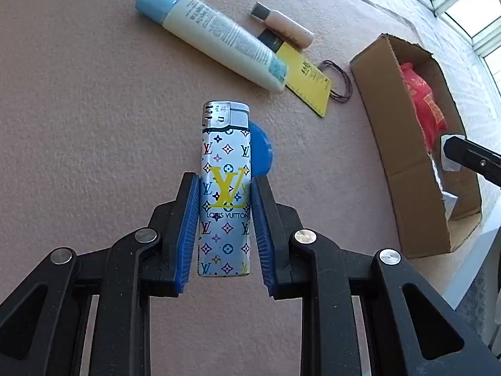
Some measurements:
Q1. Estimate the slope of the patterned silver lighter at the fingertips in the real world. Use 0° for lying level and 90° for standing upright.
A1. 6°

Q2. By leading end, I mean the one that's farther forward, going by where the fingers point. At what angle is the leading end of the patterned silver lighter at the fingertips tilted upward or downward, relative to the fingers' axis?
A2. upward by 52°

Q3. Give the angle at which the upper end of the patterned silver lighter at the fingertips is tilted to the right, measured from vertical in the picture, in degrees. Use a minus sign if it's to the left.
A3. 3

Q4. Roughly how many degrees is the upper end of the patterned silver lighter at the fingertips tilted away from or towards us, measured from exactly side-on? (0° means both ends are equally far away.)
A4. away from us by 7°

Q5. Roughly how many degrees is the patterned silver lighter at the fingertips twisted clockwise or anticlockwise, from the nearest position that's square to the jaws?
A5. clockwise by 4°

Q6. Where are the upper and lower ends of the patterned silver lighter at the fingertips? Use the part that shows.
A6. 230,101 and 221,277

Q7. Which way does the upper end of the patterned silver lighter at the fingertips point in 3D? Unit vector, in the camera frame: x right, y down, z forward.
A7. [0.03, -0.99, 0.12]

